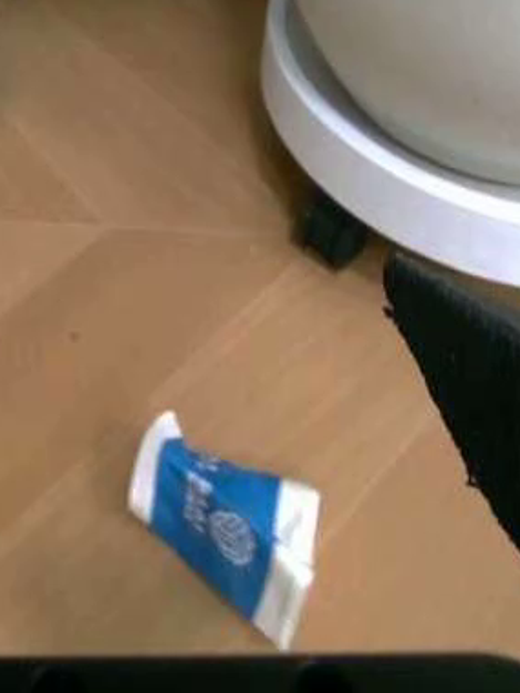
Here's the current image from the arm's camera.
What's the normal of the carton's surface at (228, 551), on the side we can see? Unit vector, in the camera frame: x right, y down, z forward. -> [-0.32, 0.43, -0.84]
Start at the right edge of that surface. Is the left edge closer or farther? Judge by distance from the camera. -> Farther
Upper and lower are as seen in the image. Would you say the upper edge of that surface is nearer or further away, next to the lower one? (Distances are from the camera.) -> Nearer
